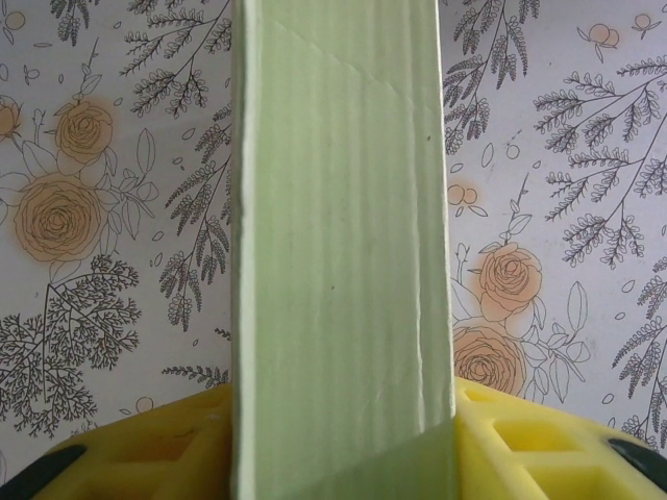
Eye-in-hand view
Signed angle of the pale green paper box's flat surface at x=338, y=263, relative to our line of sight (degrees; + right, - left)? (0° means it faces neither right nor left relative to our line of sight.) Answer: 7
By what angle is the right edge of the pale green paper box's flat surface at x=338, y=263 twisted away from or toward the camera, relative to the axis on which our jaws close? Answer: away from the camera by 7°
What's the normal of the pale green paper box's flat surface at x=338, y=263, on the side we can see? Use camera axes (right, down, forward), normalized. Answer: (0.11, -0.14, -0.99)
